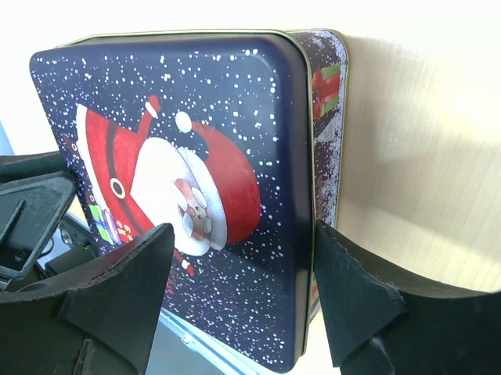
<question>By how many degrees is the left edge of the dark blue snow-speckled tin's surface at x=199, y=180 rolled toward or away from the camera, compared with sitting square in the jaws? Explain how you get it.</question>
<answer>Normal (right, down, forward): x=-0.53, y=0.40, z=-0.75
Line between the fingertips: x=1.00, y=-0.01, z=-0.01
Result: 32° away</answer>
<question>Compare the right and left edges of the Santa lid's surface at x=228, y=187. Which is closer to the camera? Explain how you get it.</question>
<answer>Normal (right, down, forward): x=-0.54, y=0.38, z=-0.75
Result: right</answer>
